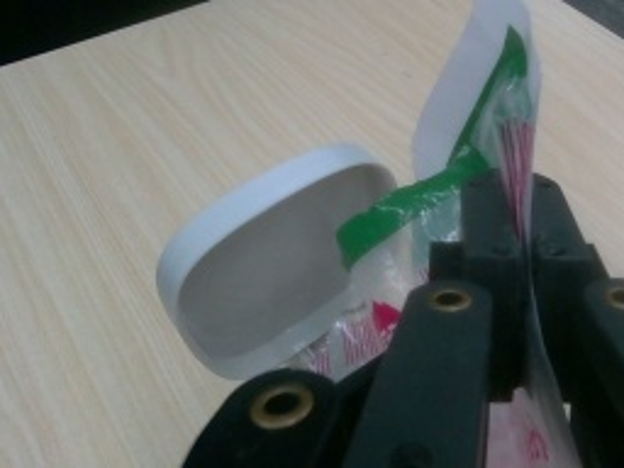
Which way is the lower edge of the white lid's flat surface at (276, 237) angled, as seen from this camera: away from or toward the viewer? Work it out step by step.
Normal (right, down, forward): x=0.61, y=0.64, z=-0.46
Result: Away.
